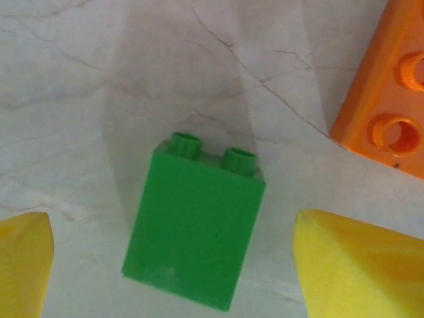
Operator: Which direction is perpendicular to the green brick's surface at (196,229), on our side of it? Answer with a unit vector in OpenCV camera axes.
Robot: [-0.06, 0.23, -0.97]
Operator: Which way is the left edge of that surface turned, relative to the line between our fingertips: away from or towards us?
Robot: Away from us.
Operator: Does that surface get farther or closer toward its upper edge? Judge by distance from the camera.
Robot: Closer.
